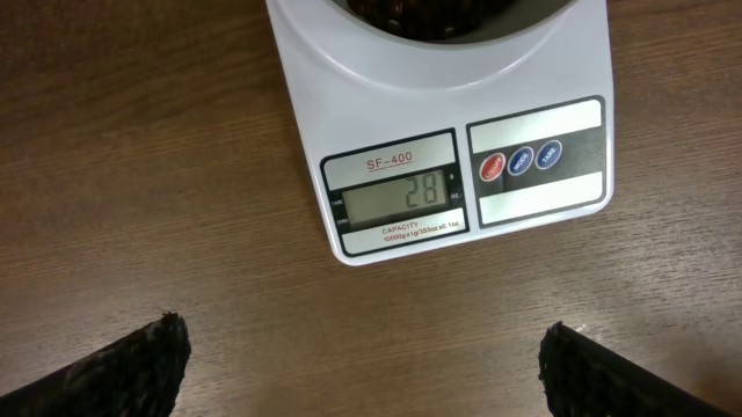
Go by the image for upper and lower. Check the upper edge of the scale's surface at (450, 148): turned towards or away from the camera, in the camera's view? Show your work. Normal (right, down, forward): x=0.03, y=0.32, z=-0.95
Result: towards
